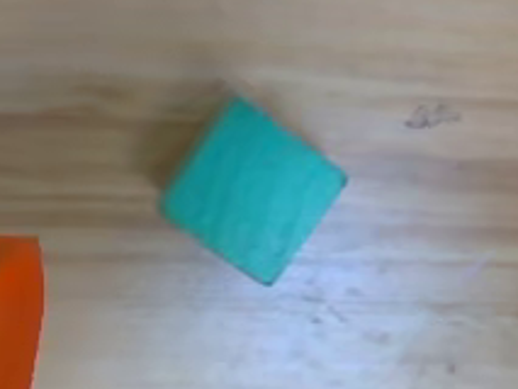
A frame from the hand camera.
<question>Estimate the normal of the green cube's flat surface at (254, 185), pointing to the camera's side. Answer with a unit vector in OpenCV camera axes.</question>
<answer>x=0.07, y=0.12, z=-0.99</answer>
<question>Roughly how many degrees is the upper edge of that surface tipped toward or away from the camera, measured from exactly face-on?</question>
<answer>toward by 6°</answer>
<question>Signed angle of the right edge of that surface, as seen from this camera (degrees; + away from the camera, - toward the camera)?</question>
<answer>4</answer>
